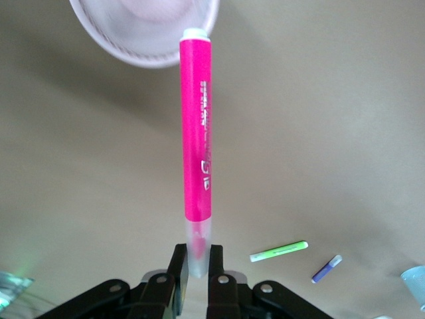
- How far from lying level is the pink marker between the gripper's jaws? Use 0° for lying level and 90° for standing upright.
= 26 degrees
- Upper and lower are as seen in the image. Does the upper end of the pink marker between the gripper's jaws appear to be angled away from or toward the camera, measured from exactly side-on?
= toward
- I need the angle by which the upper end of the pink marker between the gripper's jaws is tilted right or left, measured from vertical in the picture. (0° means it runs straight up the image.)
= 1 degree left
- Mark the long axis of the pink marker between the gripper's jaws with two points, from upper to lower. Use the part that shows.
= <194, 28> and <200, 277>
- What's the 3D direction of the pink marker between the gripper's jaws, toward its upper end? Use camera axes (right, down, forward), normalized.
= [-0.01, -0.96, -0.26]
